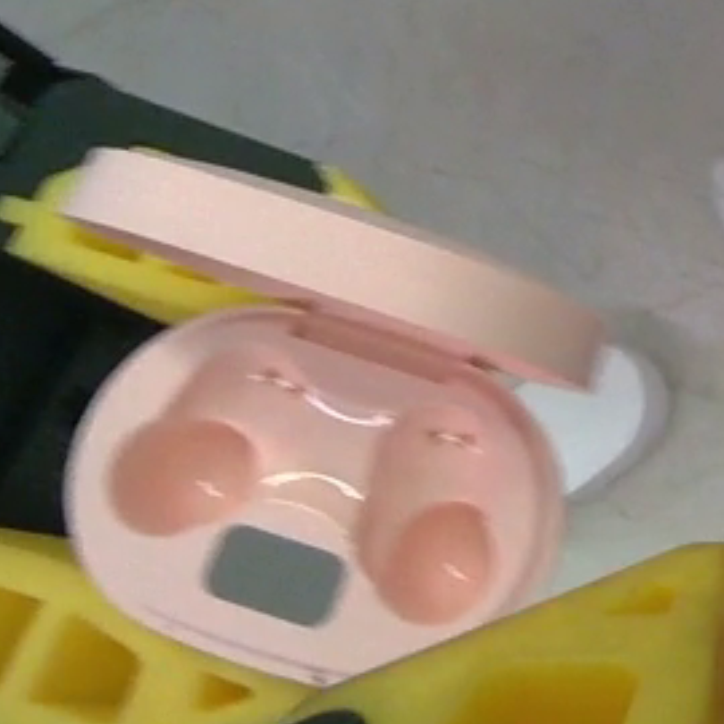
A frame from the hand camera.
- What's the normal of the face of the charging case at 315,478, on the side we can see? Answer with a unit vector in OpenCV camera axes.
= [-0.28, -0.13, -0.95]
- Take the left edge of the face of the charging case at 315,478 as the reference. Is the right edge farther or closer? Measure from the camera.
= Closer.
